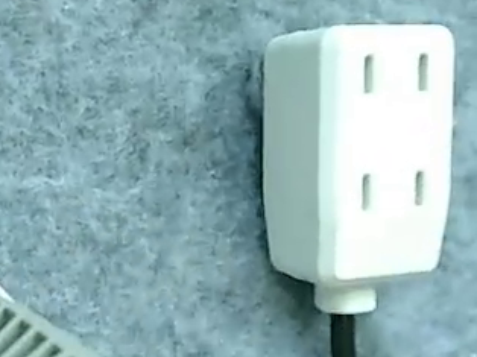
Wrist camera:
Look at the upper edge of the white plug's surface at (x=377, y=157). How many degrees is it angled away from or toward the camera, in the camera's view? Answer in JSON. {"direction": "toward", "degrees": 2}
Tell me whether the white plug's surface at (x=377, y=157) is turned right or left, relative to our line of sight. right
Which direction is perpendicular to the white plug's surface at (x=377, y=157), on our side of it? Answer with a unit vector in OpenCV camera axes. (0.54, 0.05, -0.84)
